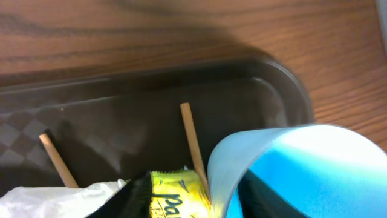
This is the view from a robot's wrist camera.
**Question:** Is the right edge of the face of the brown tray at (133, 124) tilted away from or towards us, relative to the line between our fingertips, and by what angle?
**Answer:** away by 9 deg

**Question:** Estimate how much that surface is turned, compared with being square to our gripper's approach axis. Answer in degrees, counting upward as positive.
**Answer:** 29

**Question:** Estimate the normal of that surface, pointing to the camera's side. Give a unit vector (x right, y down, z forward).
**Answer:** [0.16, -0.05, -0.99]

